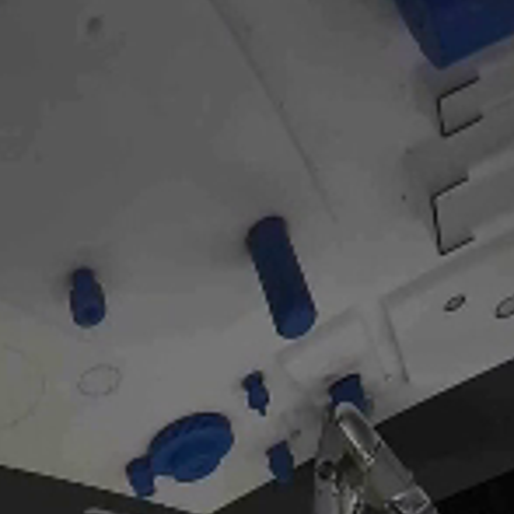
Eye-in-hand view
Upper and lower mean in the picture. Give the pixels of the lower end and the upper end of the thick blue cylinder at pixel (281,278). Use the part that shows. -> (302,336) and (260,220)
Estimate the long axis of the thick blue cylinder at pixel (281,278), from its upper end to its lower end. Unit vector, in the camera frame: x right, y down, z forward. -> (0.33, 0.76, -0.55)
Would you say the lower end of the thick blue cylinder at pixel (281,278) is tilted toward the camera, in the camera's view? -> Yes.
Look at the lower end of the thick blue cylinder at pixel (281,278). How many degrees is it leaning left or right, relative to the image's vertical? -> 20 degrees right.
